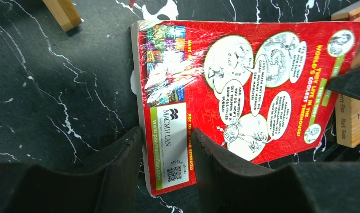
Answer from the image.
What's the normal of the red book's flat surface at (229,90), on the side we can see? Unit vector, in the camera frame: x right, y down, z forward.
[0.39, 0.29, -0.88]
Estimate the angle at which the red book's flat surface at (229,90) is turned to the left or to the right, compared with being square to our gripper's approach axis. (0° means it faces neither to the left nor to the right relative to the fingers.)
23° right
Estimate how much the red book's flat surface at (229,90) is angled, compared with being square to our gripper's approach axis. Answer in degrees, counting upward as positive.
32
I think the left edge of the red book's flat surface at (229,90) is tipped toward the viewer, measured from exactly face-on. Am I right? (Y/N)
Y
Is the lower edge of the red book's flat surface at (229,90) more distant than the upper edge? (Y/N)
Y
